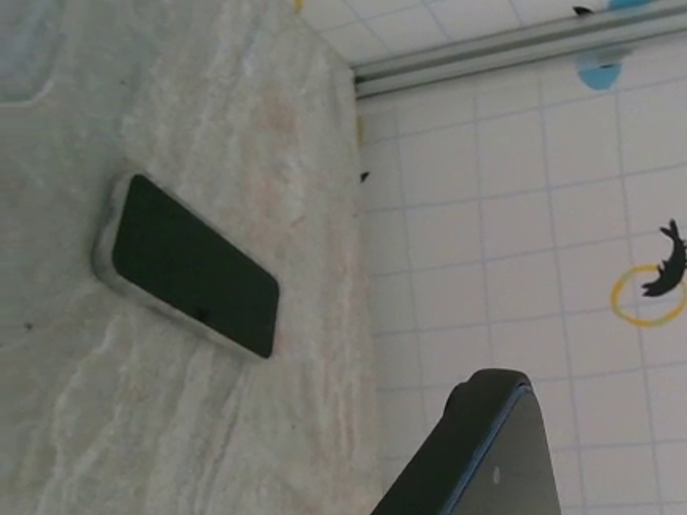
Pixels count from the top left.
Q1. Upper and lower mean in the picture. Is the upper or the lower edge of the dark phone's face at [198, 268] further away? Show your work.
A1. Normal (right, down, forward): x=0.87, y=-0.17, z=-0.46
Result: upper

